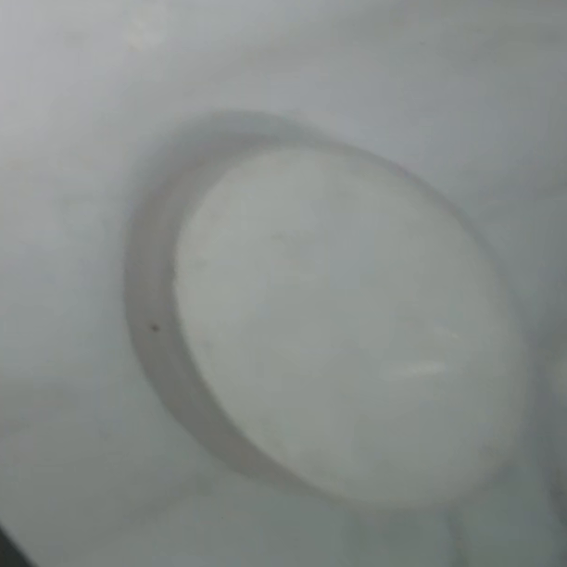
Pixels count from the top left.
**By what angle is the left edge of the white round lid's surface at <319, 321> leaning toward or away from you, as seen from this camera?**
40° toward.

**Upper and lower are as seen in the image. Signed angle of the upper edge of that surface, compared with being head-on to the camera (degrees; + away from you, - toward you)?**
5

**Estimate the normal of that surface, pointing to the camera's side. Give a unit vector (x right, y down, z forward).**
(0.62, -0.10, -0.78)

